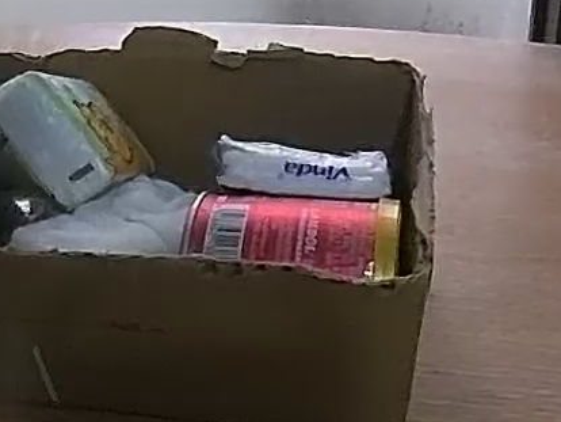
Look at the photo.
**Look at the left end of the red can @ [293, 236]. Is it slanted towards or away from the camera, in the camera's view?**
away from the camera

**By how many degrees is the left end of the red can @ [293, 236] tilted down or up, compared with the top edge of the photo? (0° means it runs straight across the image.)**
up by 6°

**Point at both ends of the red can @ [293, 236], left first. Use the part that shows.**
[180, 225] and [405, 249]

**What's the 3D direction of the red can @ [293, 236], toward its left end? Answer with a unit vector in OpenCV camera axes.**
(-0.98, -0.09, 0.18)

